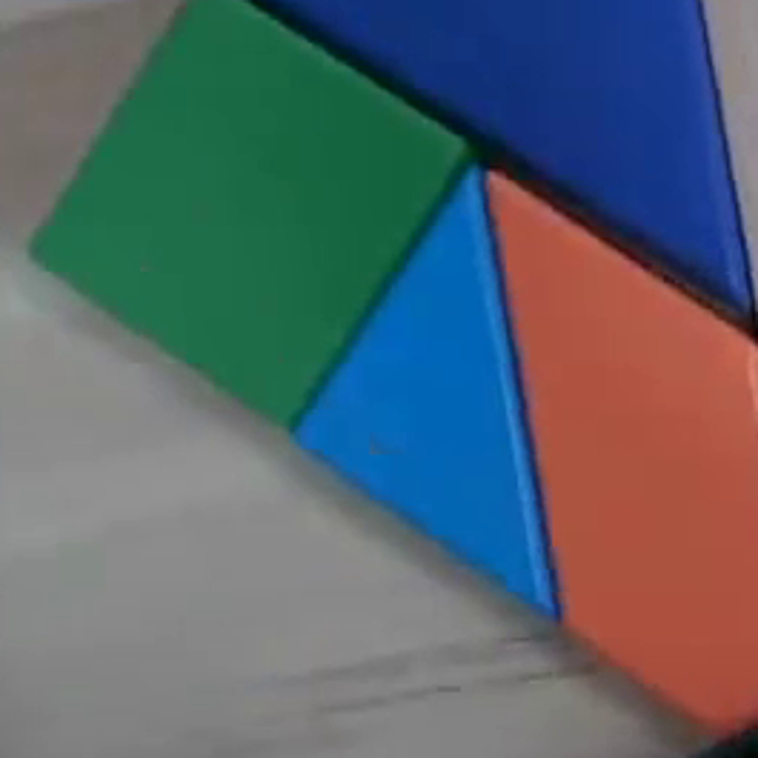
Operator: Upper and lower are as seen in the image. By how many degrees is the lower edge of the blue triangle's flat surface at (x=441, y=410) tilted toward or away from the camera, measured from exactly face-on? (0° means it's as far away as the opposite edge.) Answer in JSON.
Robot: {"direction": "toward", "degrees": 4}
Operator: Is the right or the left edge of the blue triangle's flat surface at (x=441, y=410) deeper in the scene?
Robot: left
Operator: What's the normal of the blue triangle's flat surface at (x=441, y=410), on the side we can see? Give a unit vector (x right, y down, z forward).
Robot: [-0.48, -0.08, -0.87]
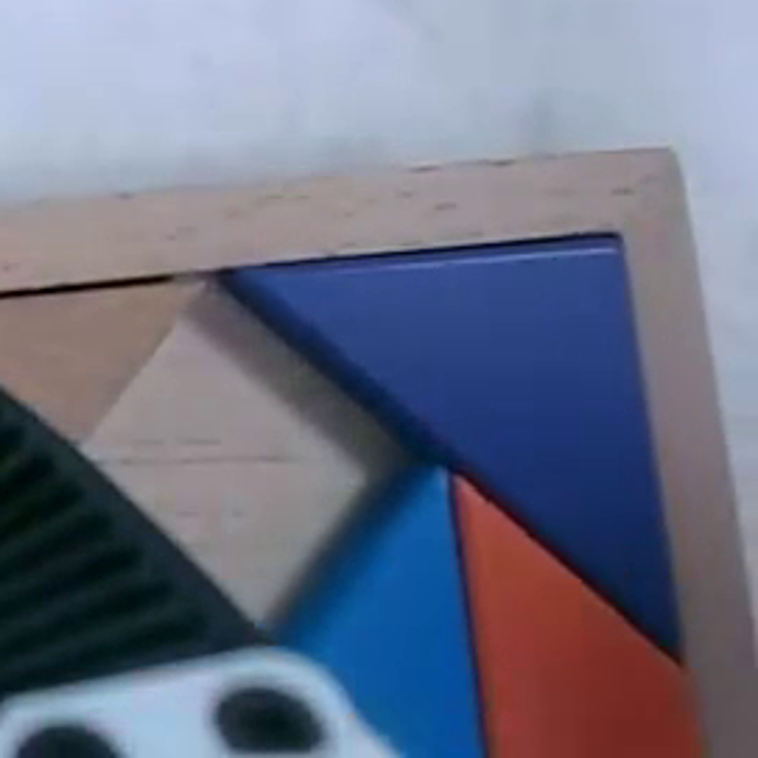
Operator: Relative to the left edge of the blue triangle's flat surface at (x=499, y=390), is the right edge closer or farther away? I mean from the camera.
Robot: farther away
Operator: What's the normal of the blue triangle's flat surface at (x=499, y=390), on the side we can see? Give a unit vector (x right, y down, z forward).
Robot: [0.45, 0.05, -0.89]
